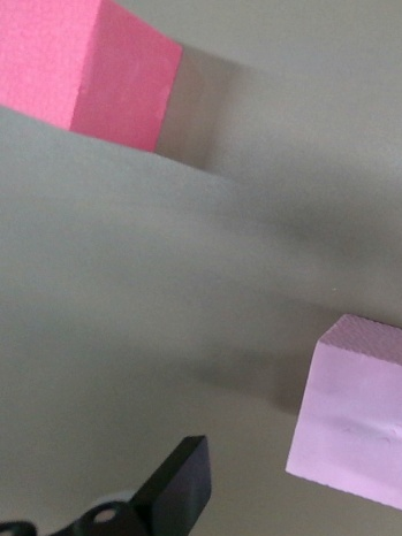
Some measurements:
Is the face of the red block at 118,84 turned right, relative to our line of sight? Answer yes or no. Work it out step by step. Normal (right, down, forward): x=0.82, y=0.37, z=-0.43
Result: Yes.
